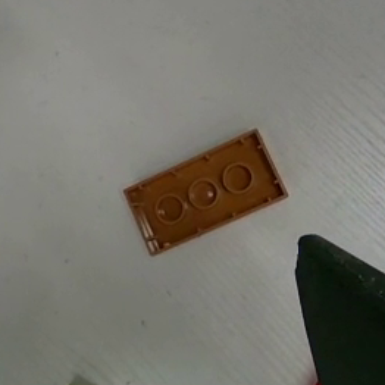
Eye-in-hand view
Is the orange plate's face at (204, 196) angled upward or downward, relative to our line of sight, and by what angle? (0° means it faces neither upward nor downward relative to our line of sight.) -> upward by 5 deg
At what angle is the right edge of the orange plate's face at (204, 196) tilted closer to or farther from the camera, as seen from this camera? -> closer to the camera by 11 deg
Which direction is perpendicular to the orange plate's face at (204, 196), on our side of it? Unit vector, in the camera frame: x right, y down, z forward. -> (-0.20, -0.08, -0.98)
